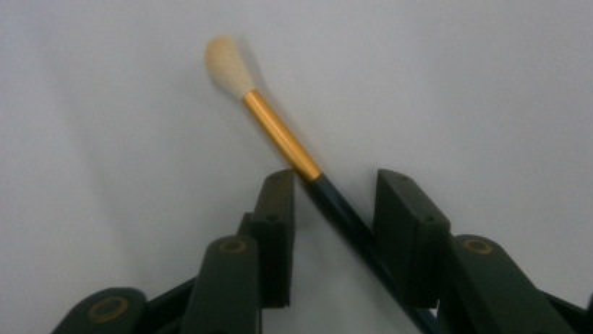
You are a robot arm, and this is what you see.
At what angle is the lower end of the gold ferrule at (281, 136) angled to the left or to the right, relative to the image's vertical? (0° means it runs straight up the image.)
right by 38 deg
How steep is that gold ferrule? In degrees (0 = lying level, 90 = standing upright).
0 deg
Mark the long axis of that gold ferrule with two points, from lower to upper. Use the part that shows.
(315, 178) and (247, 93)
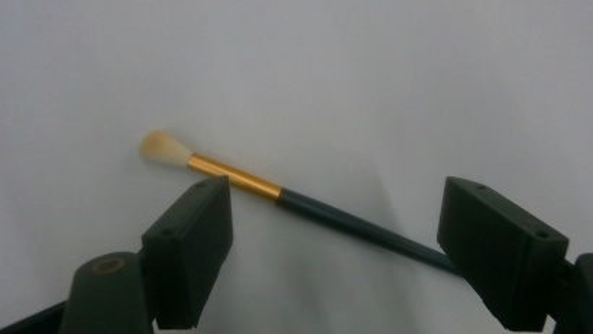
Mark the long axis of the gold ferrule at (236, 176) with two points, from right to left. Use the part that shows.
(279, 194) and (189, 157)
